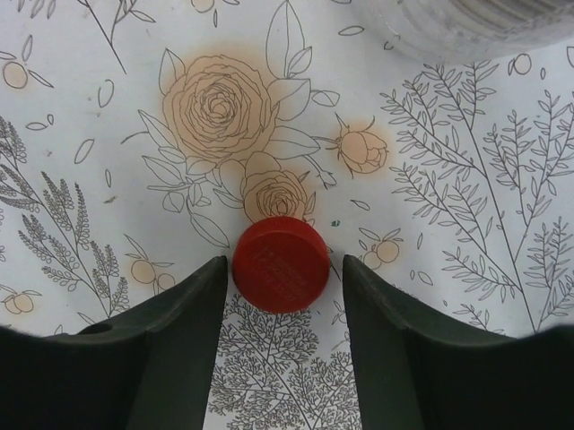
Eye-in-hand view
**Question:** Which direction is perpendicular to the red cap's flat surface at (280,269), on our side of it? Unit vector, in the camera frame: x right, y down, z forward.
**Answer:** [-0.02, 0.33, -0.95]

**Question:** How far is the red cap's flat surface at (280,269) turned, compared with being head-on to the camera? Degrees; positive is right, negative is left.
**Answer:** -2

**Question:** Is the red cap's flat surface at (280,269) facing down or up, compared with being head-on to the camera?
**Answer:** Down.

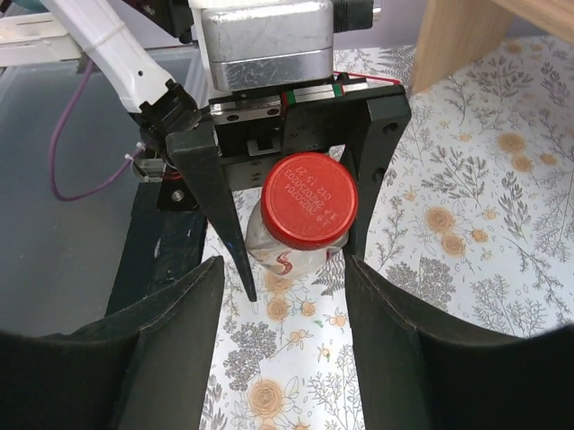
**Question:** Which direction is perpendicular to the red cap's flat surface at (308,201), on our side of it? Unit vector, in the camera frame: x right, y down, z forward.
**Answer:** [0.04, -0.21, -0.98]

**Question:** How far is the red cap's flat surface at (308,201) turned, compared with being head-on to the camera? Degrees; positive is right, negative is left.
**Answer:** 6

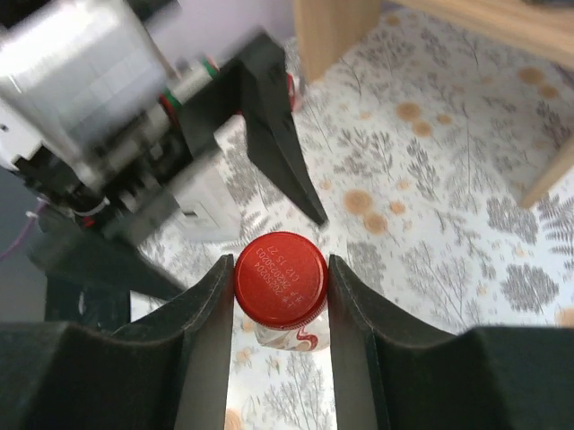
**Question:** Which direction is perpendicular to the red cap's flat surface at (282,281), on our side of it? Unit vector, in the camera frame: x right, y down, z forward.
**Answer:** [-0.10, -0.38, -0.92]

